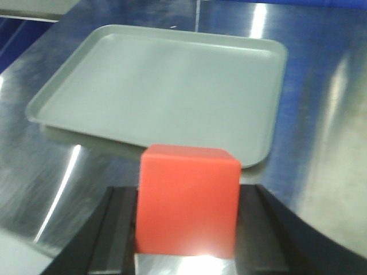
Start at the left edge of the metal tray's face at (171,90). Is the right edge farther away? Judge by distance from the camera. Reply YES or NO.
NO

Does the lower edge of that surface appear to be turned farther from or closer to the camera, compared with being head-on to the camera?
Closer

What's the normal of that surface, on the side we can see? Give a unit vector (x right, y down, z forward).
x=-0.11, y=-0.59, z=-0.80

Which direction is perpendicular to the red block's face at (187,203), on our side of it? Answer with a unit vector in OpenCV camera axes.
x=0.03, y=0.09, z=-1.00

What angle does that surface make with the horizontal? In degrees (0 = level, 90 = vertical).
42°

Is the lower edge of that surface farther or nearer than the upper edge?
Farther

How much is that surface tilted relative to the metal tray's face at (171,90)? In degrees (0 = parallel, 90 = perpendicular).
43°

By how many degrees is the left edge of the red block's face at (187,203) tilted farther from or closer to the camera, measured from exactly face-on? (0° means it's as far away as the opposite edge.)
Closer by 3°

